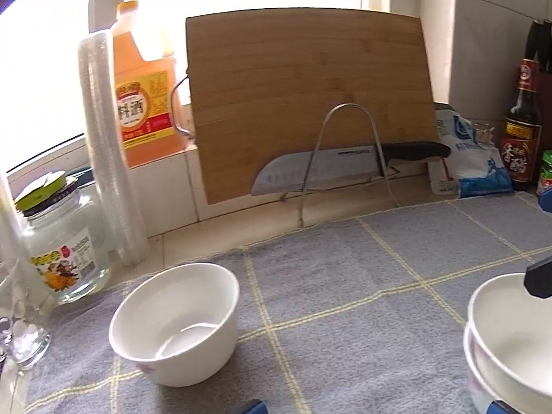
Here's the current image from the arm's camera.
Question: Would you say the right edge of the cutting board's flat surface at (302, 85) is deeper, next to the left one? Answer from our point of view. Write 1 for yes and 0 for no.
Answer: 1

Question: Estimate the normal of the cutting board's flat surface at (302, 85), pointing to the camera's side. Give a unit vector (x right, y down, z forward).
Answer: (0.28, 0.03, -0.96)

